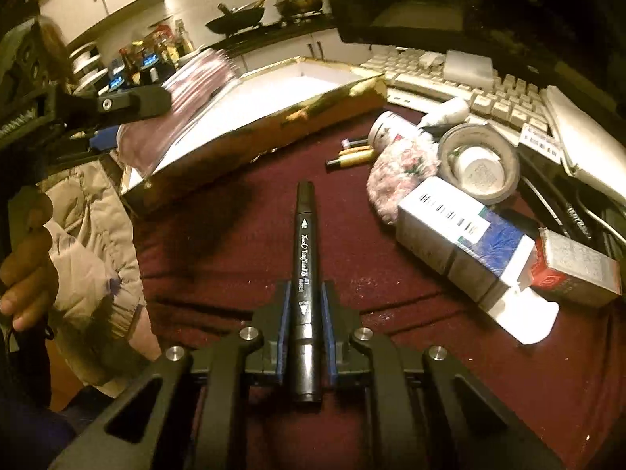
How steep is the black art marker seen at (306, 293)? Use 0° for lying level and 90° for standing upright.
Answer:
4 degrees.
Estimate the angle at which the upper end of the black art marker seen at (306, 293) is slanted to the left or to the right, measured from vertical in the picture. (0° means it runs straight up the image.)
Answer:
0 degrees.
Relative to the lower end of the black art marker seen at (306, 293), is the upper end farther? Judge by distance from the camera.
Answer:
Yes.
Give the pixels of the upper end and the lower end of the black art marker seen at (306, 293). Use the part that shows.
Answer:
(306, 181) and (305, 404)
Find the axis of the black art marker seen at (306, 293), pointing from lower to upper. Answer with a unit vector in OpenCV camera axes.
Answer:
[-0.02, -0.76, 0.66]
